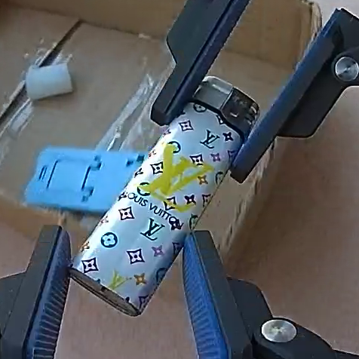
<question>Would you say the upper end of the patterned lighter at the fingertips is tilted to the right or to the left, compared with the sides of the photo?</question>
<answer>right</answer>
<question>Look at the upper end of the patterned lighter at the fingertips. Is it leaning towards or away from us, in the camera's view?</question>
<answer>away</answer>
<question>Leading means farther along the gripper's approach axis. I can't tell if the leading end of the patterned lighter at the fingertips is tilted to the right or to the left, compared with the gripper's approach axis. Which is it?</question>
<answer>right</answer>
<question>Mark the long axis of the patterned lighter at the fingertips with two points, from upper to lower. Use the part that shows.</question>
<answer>(235, 87) and (99, 297)</answer>
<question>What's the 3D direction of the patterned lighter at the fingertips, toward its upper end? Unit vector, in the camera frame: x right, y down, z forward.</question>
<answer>(0.48, -0.76, 0.43)</answer>
